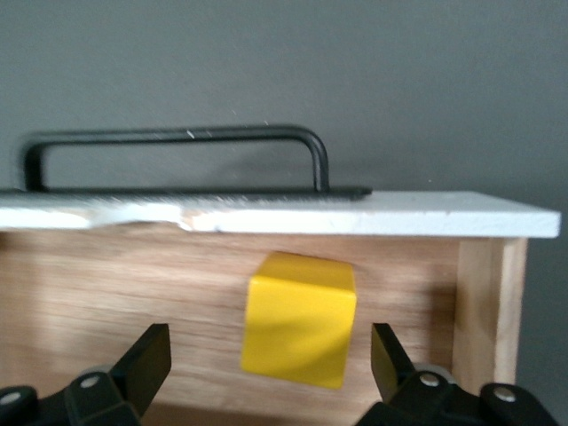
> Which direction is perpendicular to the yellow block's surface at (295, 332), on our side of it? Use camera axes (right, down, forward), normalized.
[-0.14, 0.16, -0.98]
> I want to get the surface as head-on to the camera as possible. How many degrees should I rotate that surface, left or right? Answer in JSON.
{"turn": "right", "degrees": 7}
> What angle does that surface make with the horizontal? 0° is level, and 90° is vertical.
2 degrees
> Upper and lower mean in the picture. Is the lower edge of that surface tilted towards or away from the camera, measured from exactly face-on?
away
